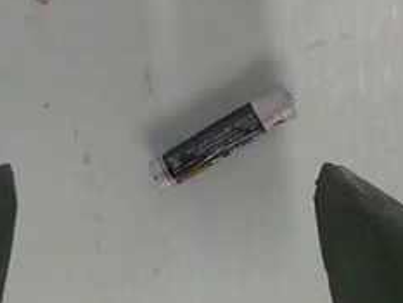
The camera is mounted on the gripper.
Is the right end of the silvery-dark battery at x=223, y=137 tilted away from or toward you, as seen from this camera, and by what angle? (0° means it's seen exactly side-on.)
Toward me by 6 degrees

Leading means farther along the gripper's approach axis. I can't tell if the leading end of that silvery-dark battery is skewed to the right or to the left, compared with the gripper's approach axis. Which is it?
To the right

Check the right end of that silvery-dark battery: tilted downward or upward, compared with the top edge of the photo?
Upward

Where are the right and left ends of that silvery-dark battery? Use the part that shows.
x=292, y=96 and x=155, y=178

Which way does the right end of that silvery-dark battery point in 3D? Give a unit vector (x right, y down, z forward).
[0.85, -0.51, -0.13]

